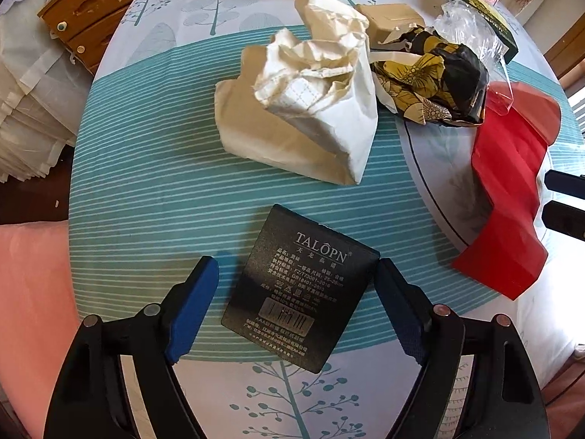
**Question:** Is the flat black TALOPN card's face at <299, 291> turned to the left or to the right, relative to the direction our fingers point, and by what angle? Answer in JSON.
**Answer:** {"direction": "left", "degrees": 3}

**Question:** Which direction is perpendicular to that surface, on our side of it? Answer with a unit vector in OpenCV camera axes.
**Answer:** x=-0.04, y=-0.08, z=-1.00

